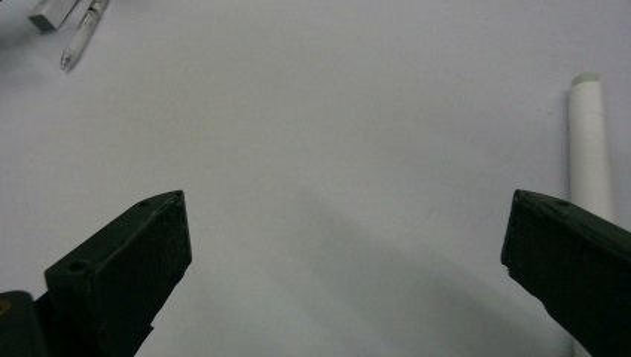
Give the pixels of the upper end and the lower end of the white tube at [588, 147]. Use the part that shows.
[585, 73] and [592, 220]
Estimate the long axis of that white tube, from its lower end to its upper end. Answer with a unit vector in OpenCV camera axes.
x=0.35, y=-0.82, z=0.46
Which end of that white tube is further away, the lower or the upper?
the upper end
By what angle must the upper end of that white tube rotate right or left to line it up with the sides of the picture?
turn it 3 degrees right
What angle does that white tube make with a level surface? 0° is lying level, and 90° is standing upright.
1 degree
